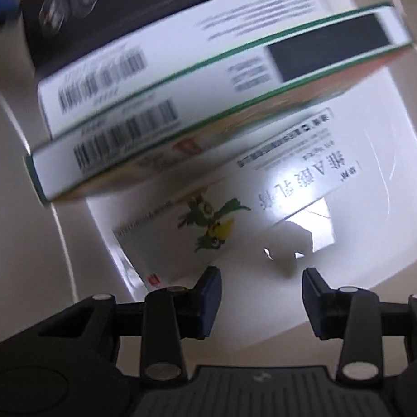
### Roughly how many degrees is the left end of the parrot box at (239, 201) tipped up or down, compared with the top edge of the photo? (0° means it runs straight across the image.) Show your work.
Ends: left (131, 266); right (348, 136)
Result: 31° down

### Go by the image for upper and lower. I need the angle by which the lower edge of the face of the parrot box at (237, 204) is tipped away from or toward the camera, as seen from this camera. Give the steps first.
Normal (right, down, forward): (-0.04, 0.10, -0.99)
Result: 5° away

